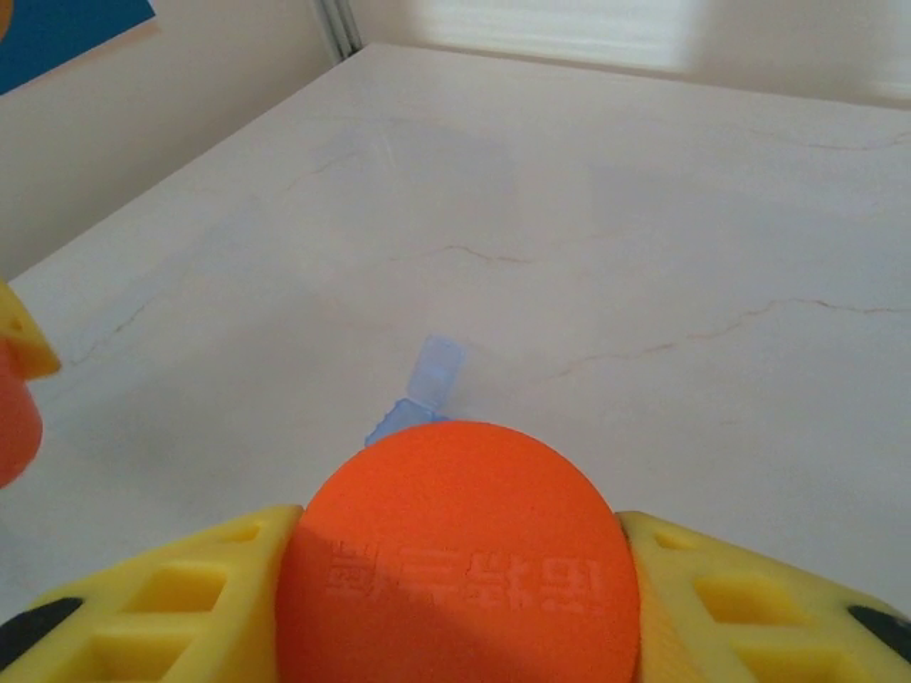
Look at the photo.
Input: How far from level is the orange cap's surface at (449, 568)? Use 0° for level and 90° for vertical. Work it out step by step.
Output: Normal (right, down, forward): (-0.01, -0.54, -0.84)
Up: (-0.21, -0.64, -0.74)
Result: 14 degrees
